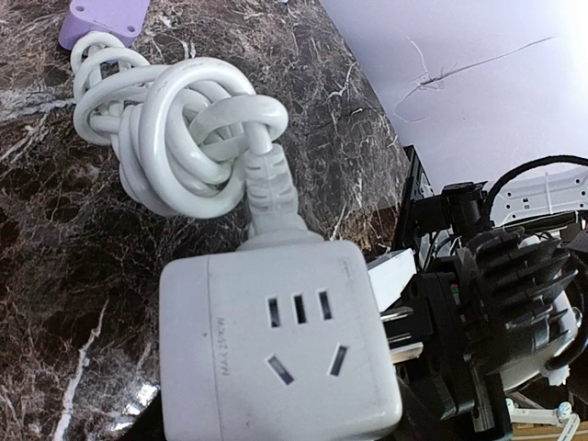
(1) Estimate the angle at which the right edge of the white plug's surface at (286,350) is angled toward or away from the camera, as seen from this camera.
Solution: 1° away from the camera.
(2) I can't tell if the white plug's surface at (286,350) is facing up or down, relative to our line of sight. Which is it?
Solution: Up.
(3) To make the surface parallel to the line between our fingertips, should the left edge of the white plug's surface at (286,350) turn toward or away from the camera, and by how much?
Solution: Turn it 3° away from the camera.
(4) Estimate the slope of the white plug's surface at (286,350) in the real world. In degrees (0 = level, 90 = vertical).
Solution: 49°.
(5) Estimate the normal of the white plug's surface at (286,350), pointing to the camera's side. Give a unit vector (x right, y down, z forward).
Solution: x=0.05, y=-0.57, z=-0.82
